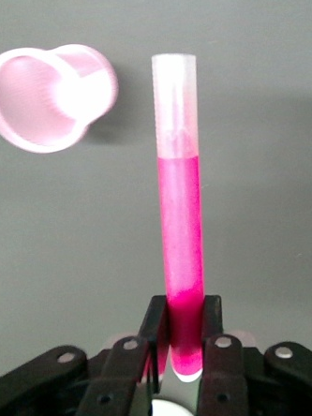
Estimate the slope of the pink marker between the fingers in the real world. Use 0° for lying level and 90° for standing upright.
13 deg
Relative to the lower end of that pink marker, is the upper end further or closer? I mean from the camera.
closer
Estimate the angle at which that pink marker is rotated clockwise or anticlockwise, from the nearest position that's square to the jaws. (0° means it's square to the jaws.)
0 deg
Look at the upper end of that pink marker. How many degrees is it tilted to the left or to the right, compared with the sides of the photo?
3 deg to the left
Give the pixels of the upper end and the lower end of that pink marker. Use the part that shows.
(174, 54) and (189, 381)
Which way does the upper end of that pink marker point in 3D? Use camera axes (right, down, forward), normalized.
(-0.06, -0.97, -0.24)
